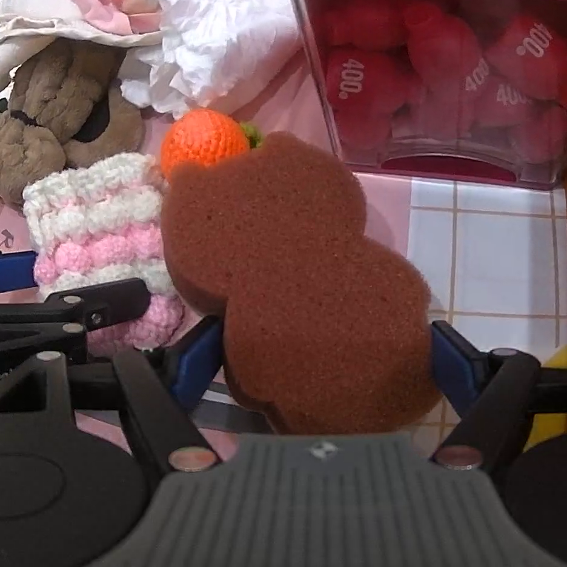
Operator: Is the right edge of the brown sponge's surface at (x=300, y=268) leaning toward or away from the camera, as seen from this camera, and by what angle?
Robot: Toward by 4°
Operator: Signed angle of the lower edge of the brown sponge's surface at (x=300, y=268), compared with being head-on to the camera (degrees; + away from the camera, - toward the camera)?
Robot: -24
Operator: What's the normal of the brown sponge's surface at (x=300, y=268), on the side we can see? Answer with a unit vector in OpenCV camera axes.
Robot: [-0.10, -0.38, -0.92]
